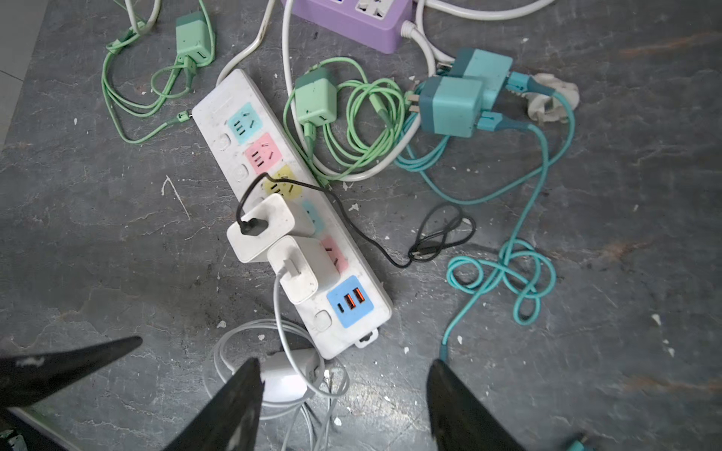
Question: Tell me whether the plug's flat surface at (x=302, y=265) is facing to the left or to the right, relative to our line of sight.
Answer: left

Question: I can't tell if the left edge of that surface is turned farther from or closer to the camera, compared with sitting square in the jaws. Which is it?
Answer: farther

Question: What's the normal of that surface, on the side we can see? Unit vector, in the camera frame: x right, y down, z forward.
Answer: (-0.18, -0.08, -0.98)

